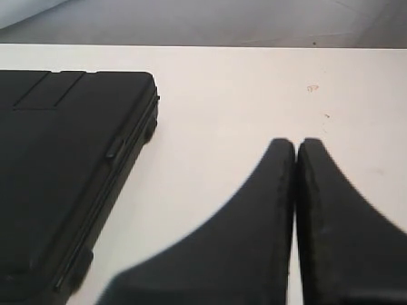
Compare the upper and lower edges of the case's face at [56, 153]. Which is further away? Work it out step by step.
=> Normal (right, down, forward): x=-0.04, y=-0.81, z=-0.58
Result: upper
